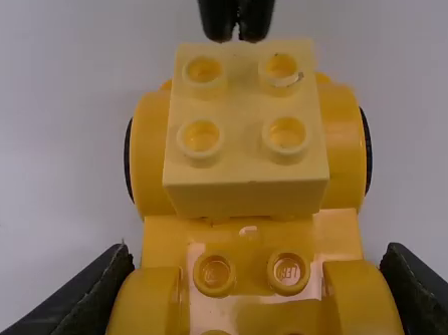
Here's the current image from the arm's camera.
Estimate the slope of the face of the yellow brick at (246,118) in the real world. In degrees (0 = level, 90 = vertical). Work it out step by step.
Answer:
Normal (right, down, forward): (-0.08, -0.31, -0.95)
Up: (-0.07, -0.39, -0.92)
Result: 4°
